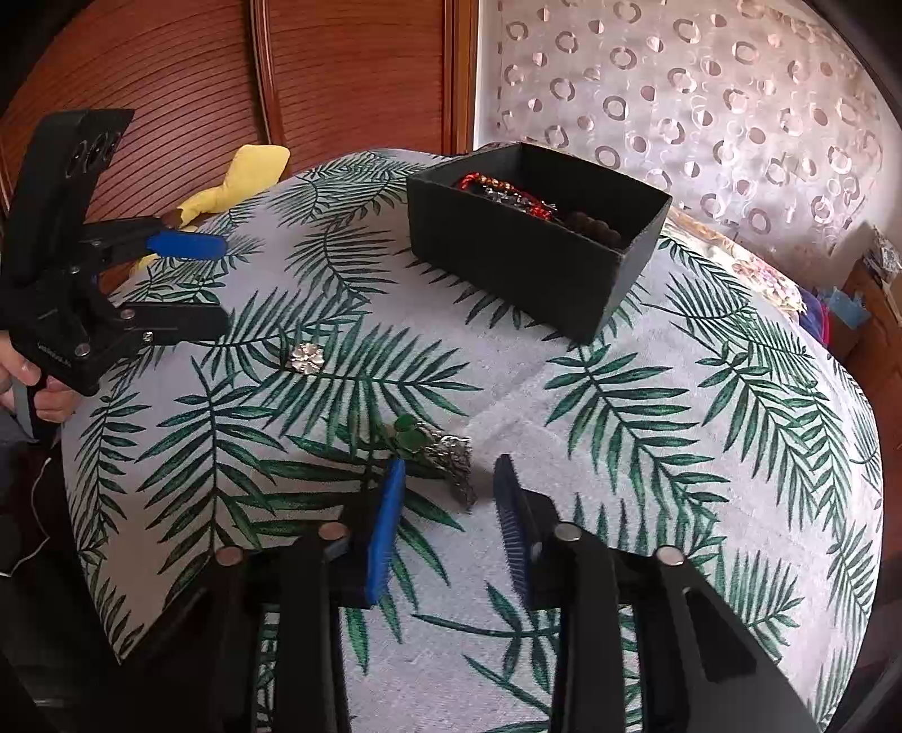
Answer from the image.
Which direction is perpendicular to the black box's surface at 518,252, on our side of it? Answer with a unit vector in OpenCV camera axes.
[-0.66, 0.59, -0.47]
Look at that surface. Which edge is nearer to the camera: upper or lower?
upper
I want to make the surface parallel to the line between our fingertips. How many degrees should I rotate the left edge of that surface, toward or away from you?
turn it toward me by 41°
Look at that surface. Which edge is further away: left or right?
left
